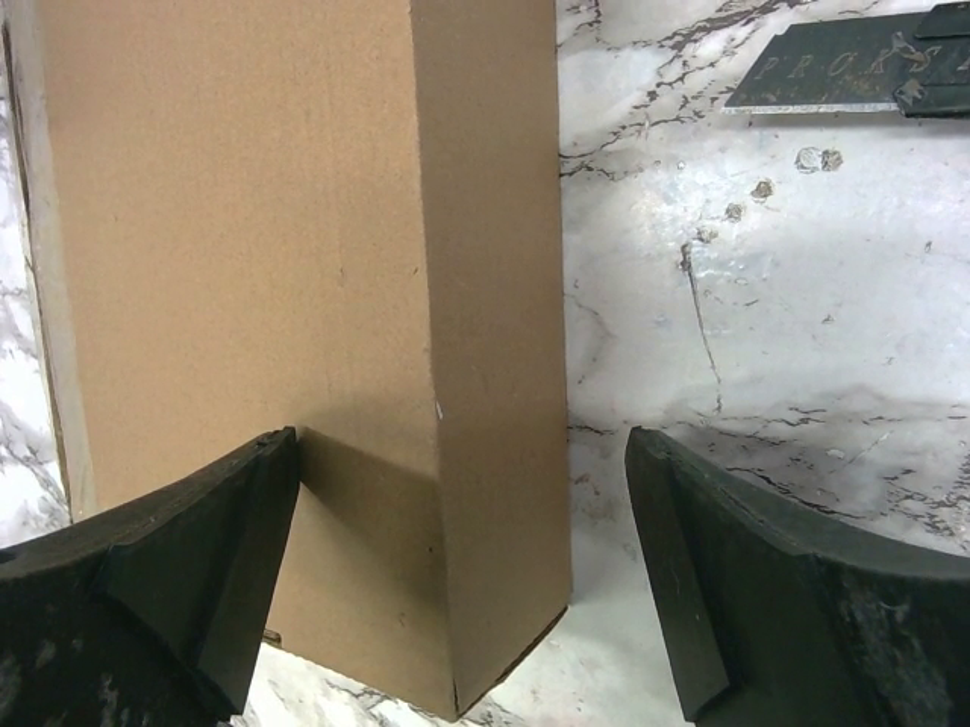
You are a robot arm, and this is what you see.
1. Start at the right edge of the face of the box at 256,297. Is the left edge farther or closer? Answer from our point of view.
farther
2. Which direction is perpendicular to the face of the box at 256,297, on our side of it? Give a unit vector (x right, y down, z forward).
[-0.53, 0.13, -0.84]
